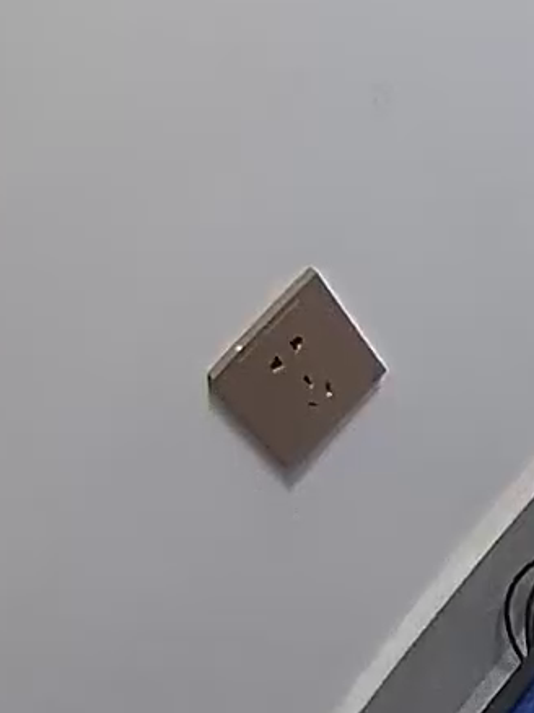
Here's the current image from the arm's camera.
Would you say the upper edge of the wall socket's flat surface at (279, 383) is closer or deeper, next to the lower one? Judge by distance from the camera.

Closer.

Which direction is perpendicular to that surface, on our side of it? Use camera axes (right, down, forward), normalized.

x=0.35, y=0.37, z=-0.86

